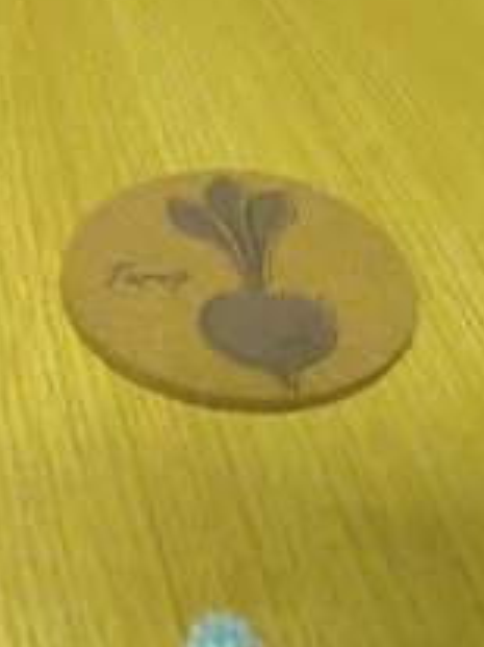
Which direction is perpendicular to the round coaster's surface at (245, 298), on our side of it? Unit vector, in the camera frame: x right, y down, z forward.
x=0.12, y=-0.70, z=-0.71
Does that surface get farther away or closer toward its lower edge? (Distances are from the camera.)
closer
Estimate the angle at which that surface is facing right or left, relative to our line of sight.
10 degrees right
